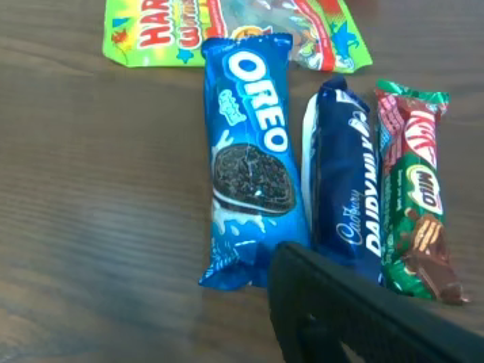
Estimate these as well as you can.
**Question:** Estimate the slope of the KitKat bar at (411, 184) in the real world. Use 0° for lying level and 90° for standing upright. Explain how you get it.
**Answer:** Ends: upper (407, 78); lower (416, 297)
Axis, lower to upper (right, down, forward): x=0.19, y=-0.80, z=0.57
Up: x=0.27, y=-0.56, z=-0.78
Result: 3 deg

